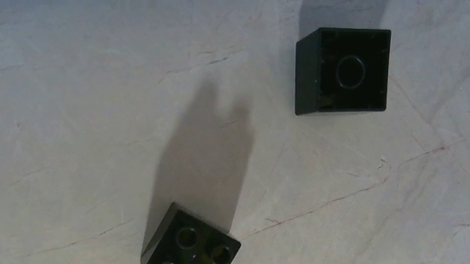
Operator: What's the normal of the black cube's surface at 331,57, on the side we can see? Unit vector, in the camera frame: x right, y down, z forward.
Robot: [0.31, -0.05, -0.95]
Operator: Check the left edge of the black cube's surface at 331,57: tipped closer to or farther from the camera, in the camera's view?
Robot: closer to the camera
